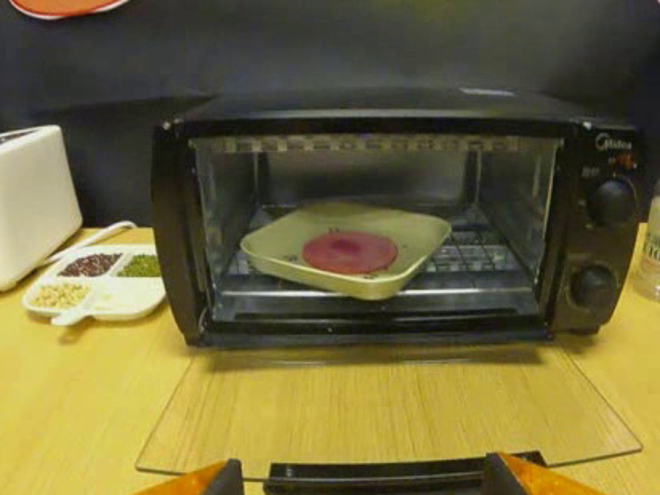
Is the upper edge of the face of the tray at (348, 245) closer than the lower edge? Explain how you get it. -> Normal (right, down, forward): [-0.01, -0.86, -0.51]
Result: Nope.
